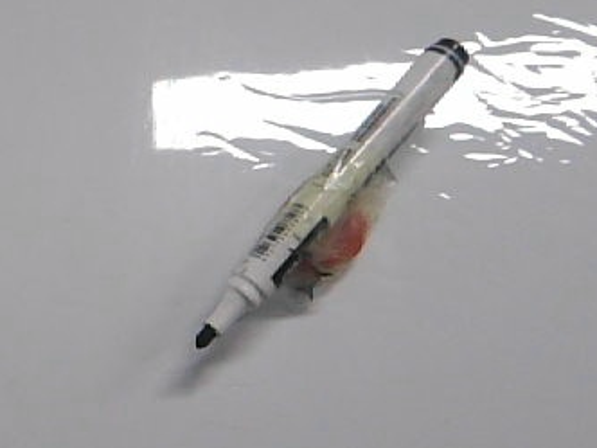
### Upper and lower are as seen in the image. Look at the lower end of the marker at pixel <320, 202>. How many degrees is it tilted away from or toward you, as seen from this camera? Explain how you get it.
Ends: lower <196, 345>; upper <459, 43>
Axis, upper to lower (right, down, forward): [-0.58, 0.69, -0.43]
Result: Toward by 28°.

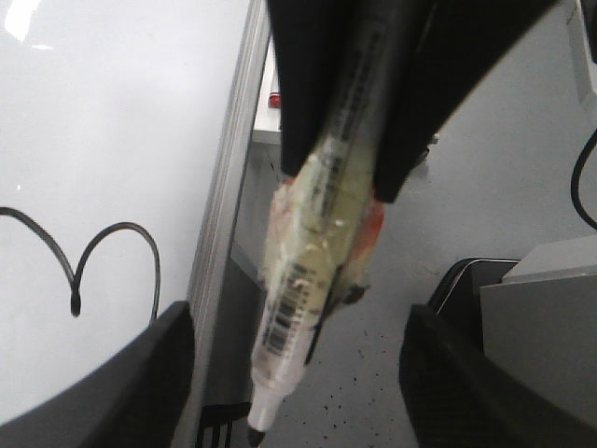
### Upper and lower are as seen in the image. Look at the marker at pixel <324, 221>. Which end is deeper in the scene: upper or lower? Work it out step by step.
Ends: upper <390, 0>; lower <256, 447>
Axis, lower to upper (right, down, forward): [0.25, -0.89, -0.39]
Result: Lower.

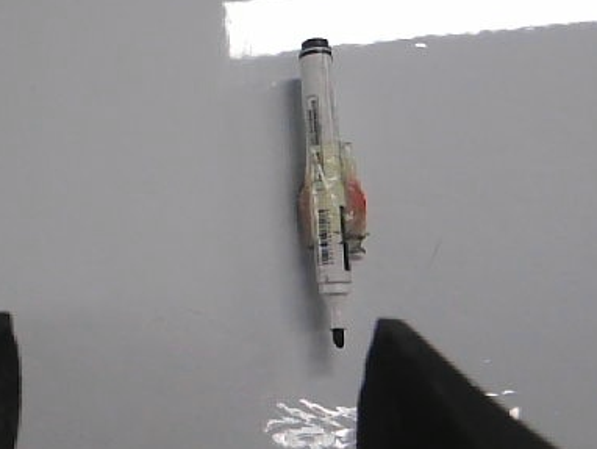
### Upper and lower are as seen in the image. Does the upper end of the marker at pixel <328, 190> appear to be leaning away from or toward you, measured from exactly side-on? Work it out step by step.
Ends: upper <316, 38>; lower <341, 348>
Axis, lower to upper (right, down, forward): [-0.06, -0.99, 0.15]
Result: Away.

